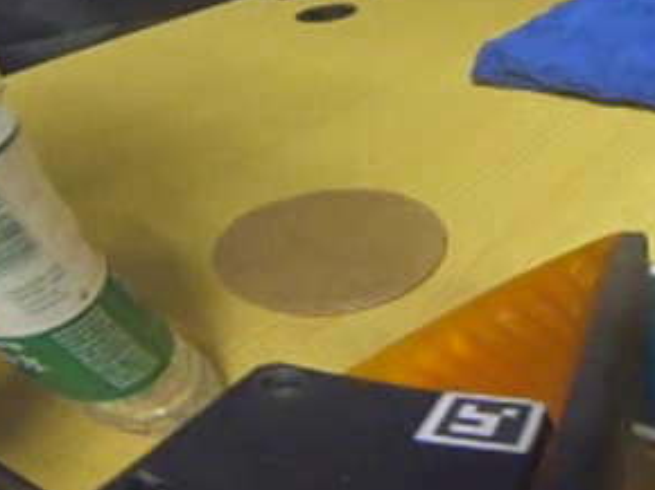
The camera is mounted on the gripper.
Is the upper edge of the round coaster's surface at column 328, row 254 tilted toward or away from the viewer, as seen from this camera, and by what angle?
51° away from the viewer
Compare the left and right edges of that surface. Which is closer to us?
the right edge
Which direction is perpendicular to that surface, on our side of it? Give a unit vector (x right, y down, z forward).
x=-0.31, y=-0.75, z=-0.58
